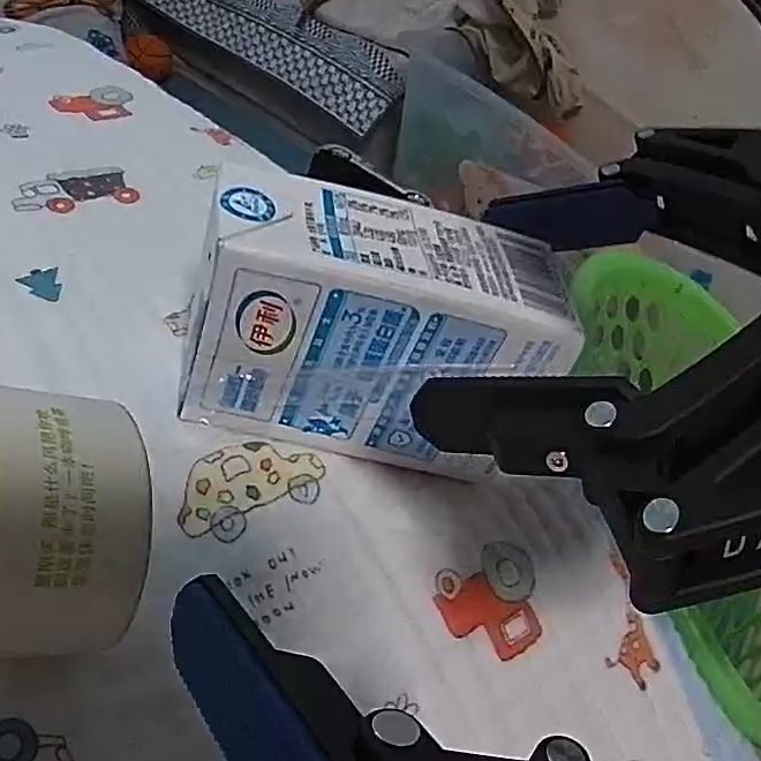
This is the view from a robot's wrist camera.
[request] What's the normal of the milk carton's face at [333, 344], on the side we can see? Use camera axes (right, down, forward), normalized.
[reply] [0.09, 0.73, -0.68]
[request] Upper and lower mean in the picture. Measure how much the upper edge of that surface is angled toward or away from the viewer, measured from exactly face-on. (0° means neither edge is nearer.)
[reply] toward the viewer by 44 degrees
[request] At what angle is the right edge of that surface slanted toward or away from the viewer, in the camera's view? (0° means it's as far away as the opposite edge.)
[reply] away from the viewer by 4 degrees
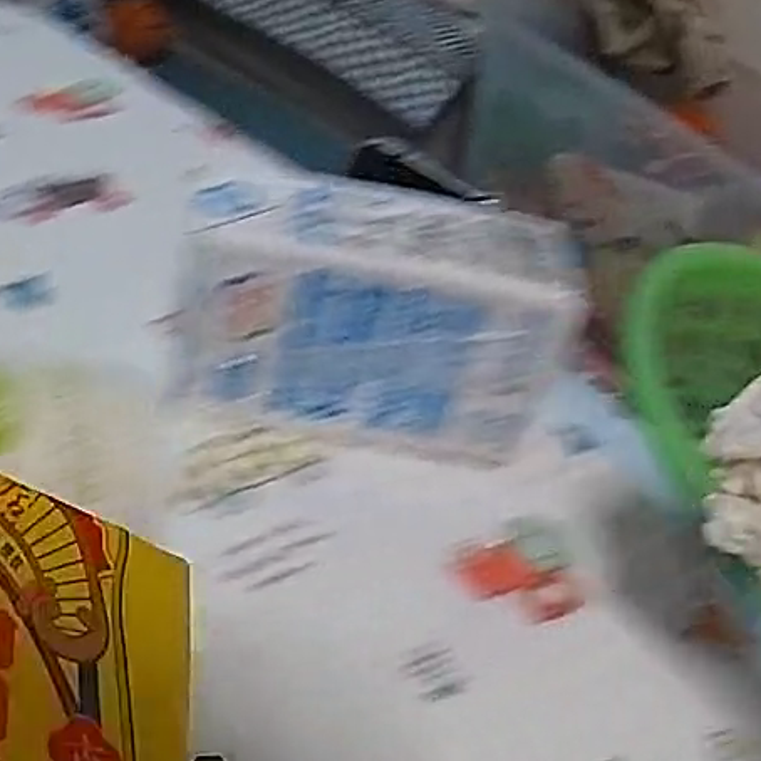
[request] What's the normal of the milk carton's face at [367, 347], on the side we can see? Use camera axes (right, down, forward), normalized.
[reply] [0.06, 0.66, -0.75]
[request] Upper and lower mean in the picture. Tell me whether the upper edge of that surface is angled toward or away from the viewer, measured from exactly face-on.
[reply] toward the viewer
